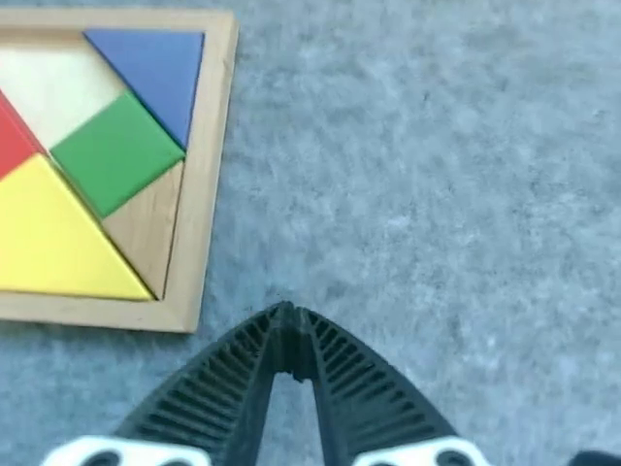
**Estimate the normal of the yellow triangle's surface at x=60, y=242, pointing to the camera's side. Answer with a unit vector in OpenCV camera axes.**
[-0.07, -0.22, -0.97]

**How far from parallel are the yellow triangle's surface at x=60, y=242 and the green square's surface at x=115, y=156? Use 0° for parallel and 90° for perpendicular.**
1 deg

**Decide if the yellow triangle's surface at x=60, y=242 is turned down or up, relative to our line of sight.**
Up

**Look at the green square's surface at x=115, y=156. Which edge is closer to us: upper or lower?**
Lower

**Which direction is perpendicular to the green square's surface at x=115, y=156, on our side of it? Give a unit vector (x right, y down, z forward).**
[-0.06, -0.24, -0.97]

